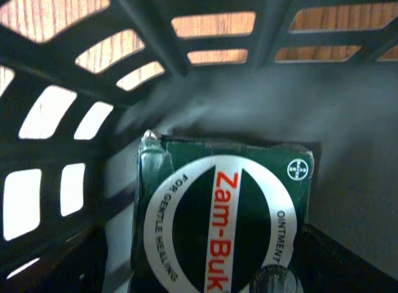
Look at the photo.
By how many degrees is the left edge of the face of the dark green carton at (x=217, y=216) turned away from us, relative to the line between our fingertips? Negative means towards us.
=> 3
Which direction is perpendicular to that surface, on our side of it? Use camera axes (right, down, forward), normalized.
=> [-0.04, 0.02, -1.00]
